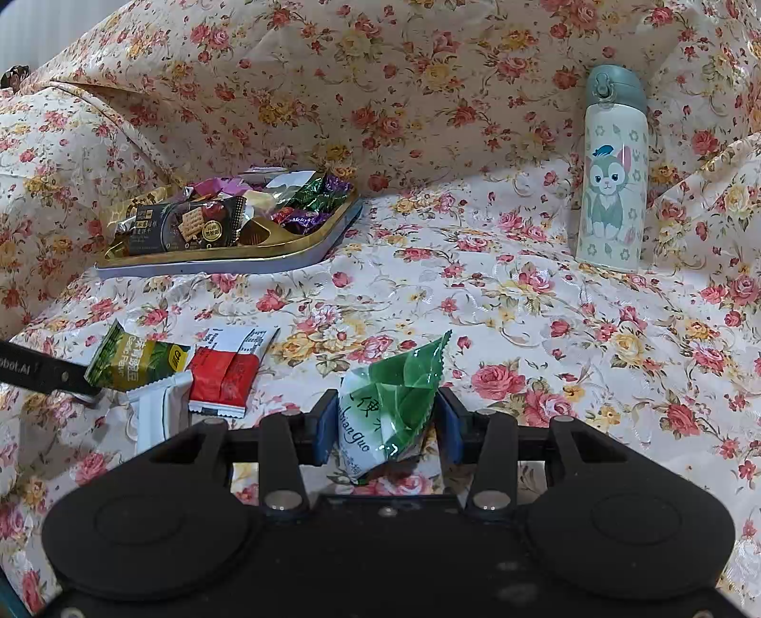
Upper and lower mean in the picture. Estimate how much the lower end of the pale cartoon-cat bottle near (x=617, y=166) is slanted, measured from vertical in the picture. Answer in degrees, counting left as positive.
3
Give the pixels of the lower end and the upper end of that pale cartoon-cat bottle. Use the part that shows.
(x=606, y=267) and (x=616, y=65)
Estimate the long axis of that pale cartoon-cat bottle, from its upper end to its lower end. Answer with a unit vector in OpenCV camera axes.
[-0.06, 0.95, 0.30]
